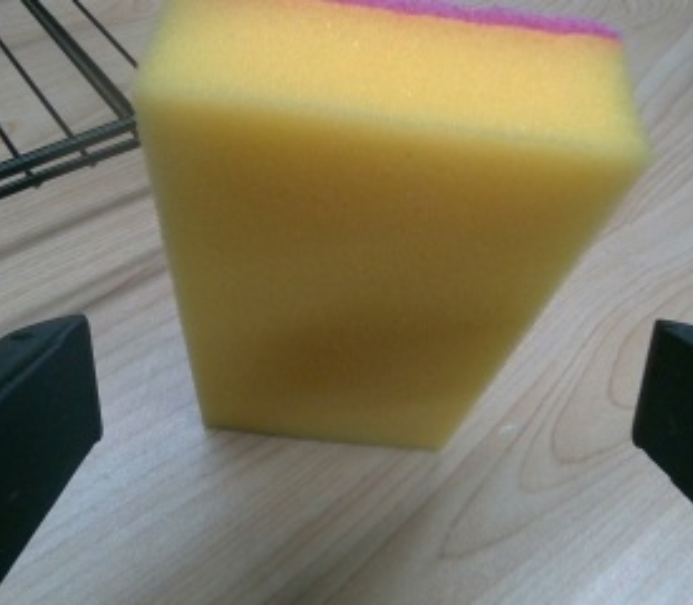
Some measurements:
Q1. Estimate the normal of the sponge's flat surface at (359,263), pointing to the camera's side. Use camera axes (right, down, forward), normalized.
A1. (-0.04, 0.81, -0.59)

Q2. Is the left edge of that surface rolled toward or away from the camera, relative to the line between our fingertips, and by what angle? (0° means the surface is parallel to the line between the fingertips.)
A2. 5° away from the camera

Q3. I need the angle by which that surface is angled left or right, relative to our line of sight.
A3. 2° left

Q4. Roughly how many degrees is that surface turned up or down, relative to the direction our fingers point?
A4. 37° down

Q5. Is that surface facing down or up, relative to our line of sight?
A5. down

